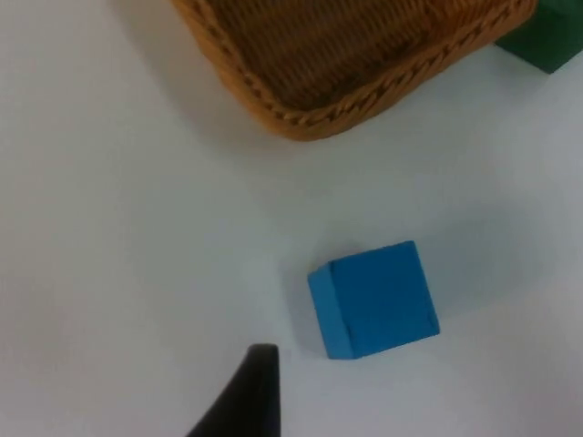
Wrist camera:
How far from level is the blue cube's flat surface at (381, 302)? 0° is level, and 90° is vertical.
1°
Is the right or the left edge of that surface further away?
right
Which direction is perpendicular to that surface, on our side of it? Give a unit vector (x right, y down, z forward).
(0.17, -0.22, -0.96)
